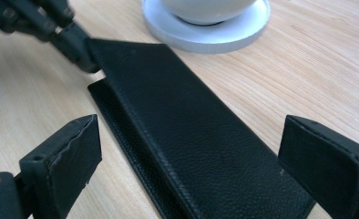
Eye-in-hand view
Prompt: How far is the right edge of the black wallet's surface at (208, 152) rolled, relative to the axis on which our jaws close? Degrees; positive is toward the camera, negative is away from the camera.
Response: -10

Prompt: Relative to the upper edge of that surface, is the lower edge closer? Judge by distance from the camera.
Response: Yes

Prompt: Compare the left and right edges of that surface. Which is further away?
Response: Right

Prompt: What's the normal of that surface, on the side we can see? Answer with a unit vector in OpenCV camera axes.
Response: x=0.21, y=-0.61, z=-0.76

